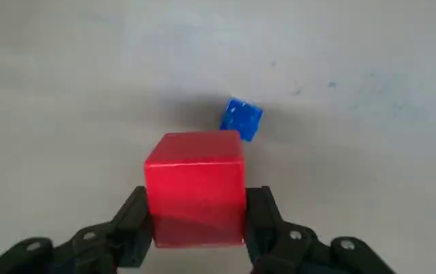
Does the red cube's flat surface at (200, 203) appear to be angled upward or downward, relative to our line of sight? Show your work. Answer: Normal (right, down, forward): (-0.01, 0.27, -0.96)
Result: Down
